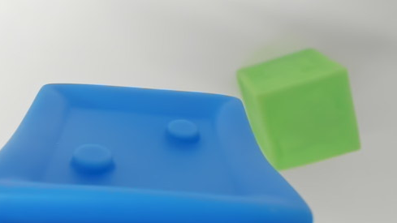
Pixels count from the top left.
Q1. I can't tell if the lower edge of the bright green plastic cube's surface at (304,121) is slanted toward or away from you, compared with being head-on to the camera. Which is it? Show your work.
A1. Normal (right, down, forward): x=0.12, y=0.40, z=-0.91
Result: Away from me.

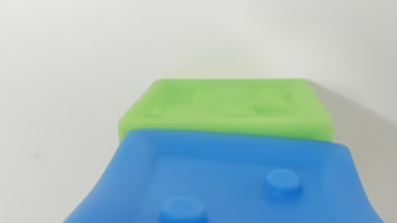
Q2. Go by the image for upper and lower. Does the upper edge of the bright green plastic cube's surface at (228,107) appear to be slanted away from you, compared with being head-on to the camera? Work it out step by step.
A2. Normal (right, down, forward): x=-0.02, y=-0.95, z=-0.30
Result: Yes.

